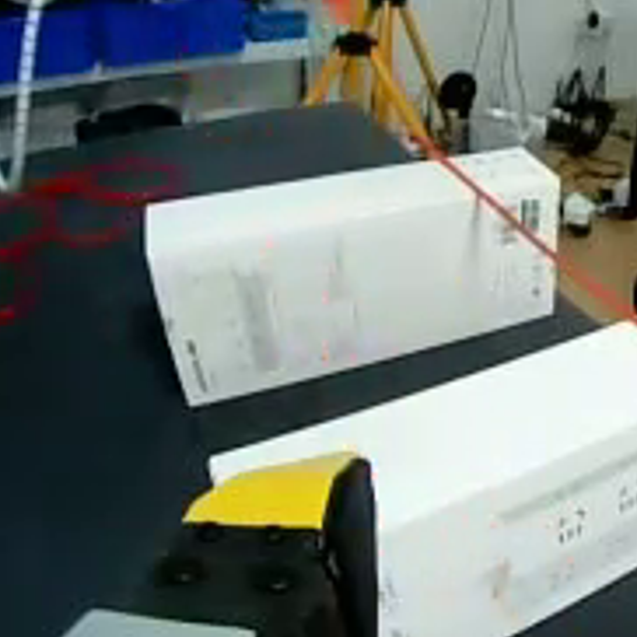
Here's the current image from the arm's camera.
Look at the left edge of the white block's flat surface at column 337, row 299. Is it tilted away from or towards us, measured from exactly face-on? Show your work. Normal (right, down, forward): x=0.24, y=0.53, z=-0.81
Result: towards
